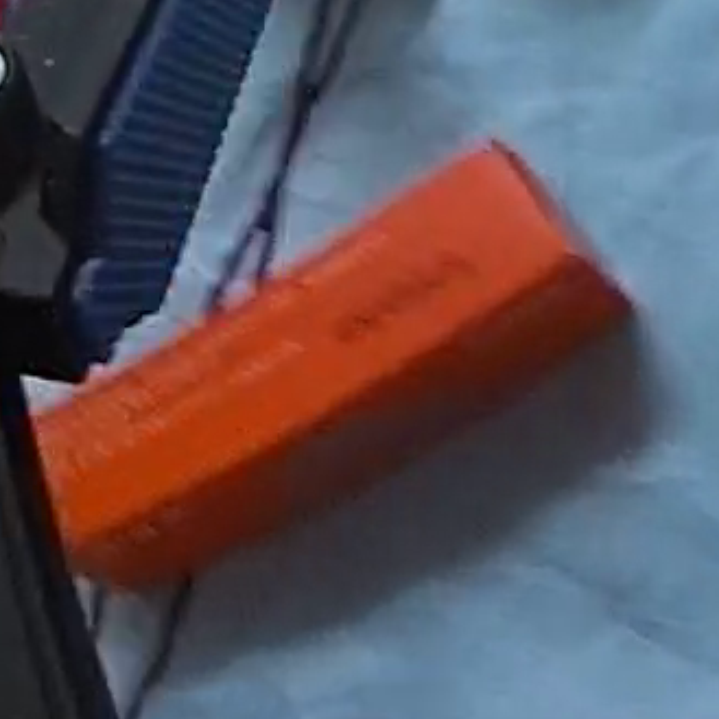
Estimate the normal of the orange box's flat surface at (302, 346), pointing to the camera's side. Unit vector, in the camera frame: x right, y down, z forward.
x=-0.44, y=-0.26, z=-0.86
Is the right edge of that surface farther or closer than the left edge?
closer
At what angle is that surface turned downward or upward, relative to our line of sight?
18 degrees up
